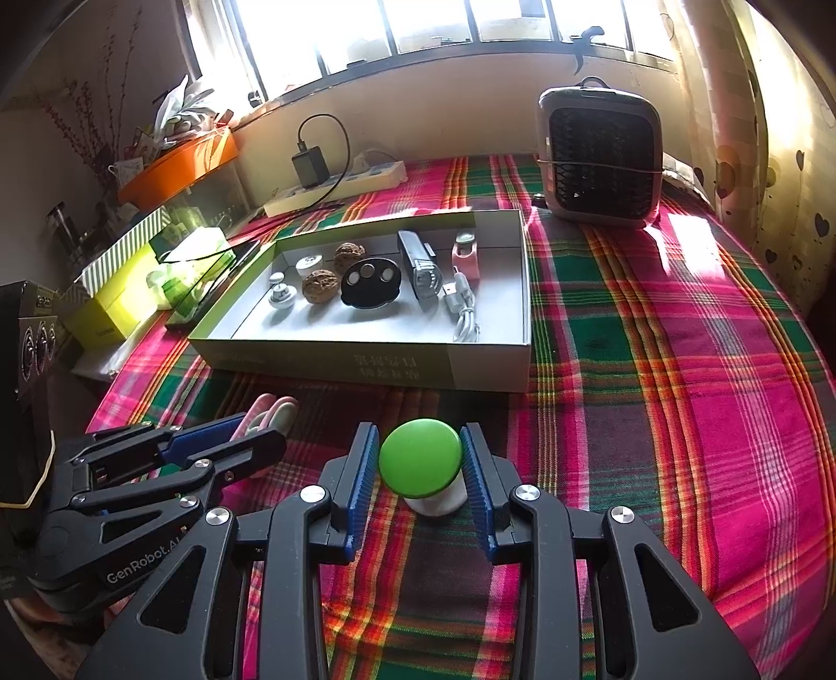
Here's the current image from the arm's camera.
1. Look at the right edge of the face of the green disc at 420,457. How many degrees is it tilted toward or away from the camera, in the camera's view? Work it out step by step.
Normal (right, down, forward): (-0.22, -0.65, -0.73)
Result: 13 degrees toward the camera
